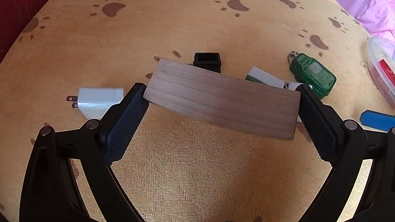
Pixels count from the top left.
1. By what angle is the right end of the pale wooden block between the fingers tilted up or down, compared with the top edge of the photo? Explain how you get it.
Ends: right x=298, y=118; left x=150, y=76
Result: Down by 16 degrees
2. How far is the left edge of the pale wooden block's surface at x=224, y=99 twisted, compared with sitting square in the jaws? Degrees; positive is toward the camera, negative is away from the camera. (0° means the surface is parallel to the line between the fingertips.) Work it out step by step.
Normal (right, down, forward): [-0.12, -0.20, -0.97]
Line between the fingertips: [0.99, 0.03, -0.11]
Result: -1
